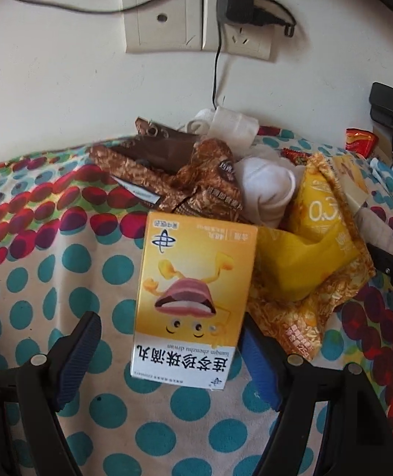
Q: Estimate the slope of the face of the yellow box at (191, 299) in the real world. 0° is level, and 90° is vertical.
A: 35 degrees
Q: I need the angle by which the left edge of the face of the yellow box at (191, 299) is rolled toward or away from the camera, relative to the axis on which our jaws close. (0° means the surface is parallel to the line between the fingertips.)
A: 8 degrees away
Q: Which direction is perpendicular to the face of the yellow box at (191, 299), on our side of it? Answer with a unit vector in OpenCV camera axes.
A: [0.01, -0.02, -1.00]
